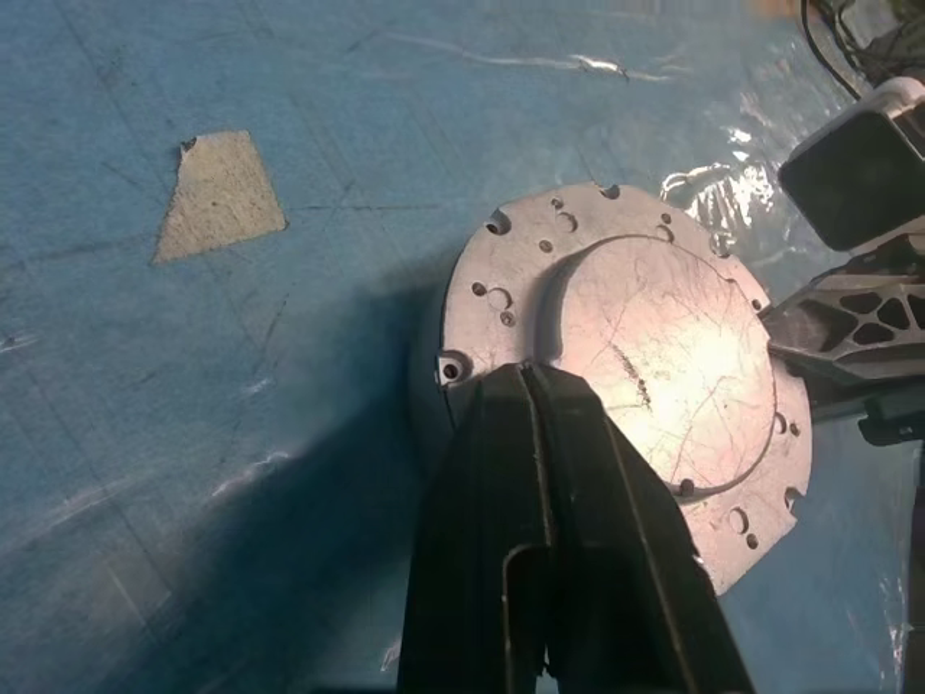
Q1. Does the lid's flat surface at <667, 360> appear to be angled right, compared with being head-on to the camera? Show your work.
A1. Normal (right, down, forward): (0.43, -0.33, -0.84)
Result: Yes

